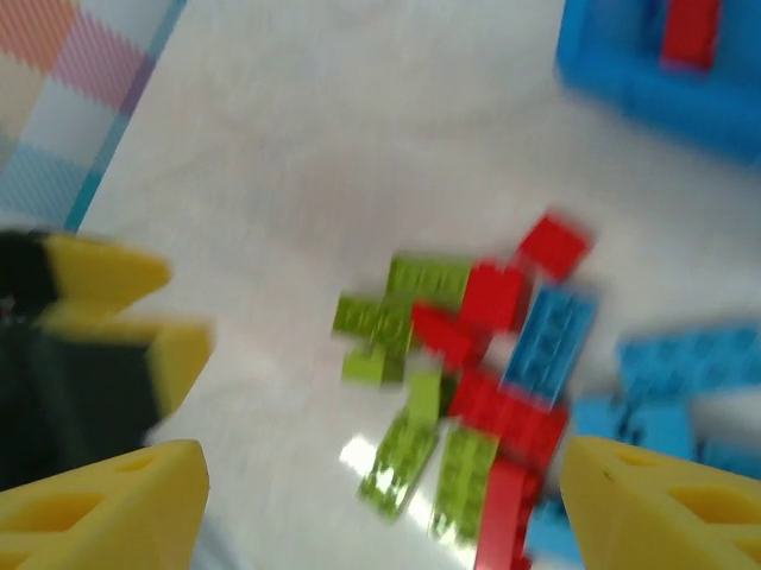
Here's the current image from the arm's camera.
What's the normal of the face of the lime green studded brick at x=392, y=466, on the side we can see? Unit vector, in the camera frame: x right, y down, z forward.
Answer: [-0.48, -0.19, -0.86]
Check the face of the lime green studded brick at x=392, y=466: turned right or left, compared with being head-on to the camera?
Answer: left
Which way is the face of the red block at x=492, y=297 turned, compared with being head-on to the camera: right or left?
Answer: left
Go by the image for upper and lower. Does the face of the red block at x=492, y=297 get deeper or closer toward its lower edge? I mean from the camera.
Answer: closer
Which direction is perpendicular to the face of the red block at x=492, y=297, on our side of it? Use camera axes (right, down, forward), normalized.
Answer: [-0.50, -0.21, -0.84]
